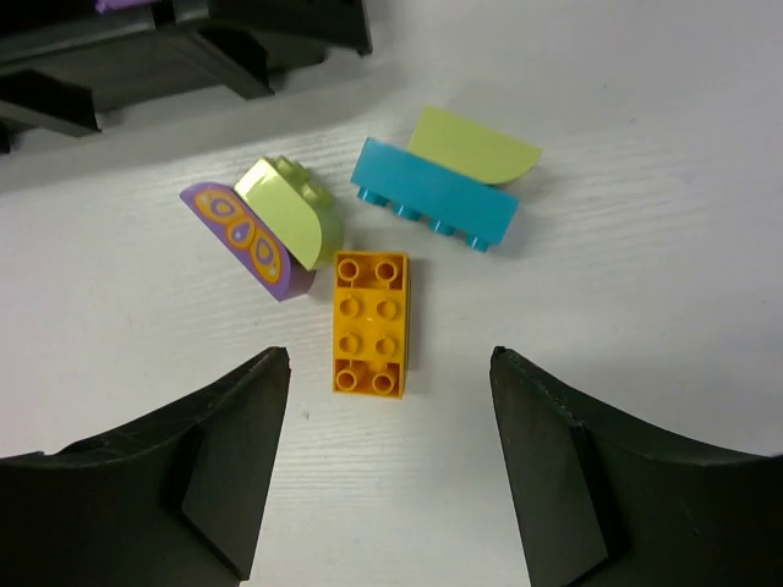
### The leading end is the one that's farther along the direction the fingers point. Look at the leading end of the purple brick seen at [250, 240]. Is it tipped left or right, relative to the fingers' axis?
Left.

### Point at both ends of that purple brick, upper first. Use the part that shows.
[196, 180] and [301, 296]

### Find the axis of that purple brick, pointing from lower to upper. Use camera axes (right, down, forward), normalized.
(-0.67, -0.74, -0.05)

